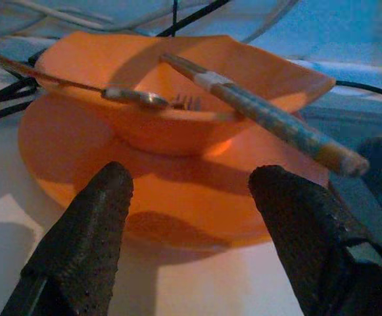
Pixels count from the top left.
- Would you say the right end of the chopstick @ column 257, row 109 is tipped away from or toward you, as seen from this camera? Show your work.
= Ends: right column 363, row 174; left column 163, row 53
Axis, left to right (right, down, forward): [0.31, 0.47, -0.82]
Result: toward
